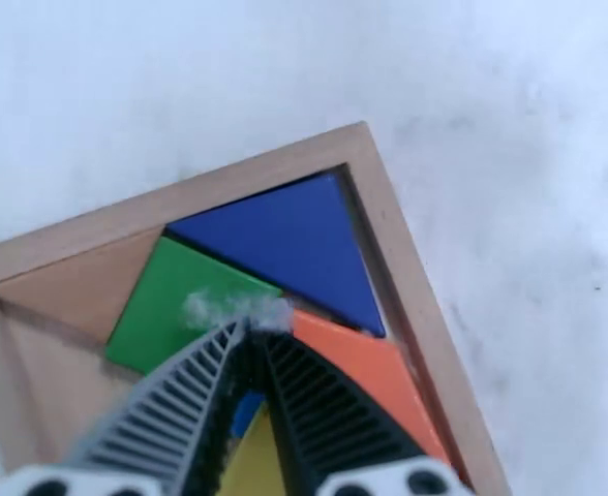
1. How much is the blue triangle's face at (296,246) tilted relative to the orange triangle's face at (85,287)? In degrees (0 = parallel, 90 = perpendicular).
6°
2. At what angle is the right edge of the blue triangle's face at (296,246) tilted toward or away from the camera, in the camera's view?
8° away from the camera
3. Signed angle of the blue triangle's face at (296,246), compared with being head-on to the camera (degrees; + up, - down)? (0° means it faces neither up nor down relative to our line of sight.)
1
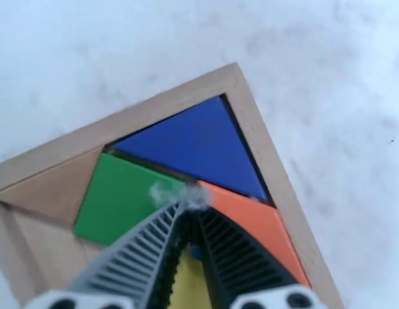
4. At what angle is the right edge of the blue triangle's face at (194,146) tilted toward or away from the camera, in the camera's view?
1° away from the camera
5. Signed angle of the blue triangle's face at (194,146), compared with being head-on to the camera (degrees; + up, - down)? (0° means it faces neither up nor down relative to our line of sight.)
-4
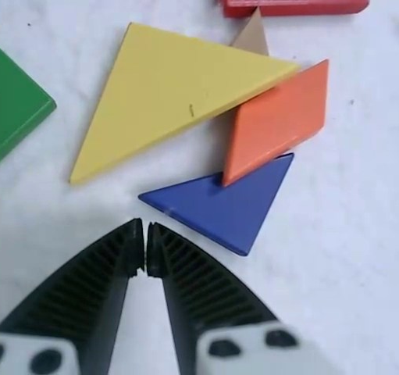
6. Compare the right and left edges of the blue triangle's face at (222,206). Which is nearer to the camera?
the left edge
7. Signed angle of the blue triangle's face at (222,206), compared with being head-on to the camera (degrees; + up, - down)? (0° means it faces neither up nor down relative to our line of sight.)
3
